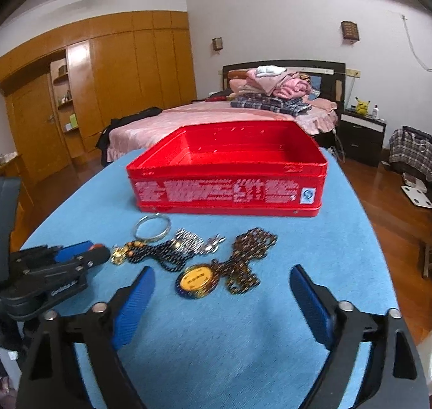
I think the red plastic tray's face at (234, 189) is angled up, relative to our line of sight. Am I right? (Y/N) N
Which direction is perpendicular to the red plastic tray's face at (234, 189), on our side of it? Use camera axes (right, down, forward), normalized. (-0.20, 0.57, -0.80)
